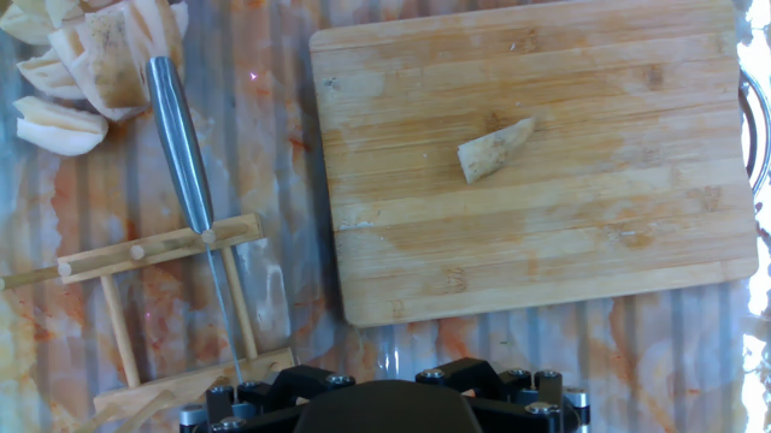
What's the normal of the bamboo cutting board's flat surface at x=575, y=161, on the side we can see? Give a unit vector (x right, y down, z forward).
x=0.02, y=0.00, z=-1.00

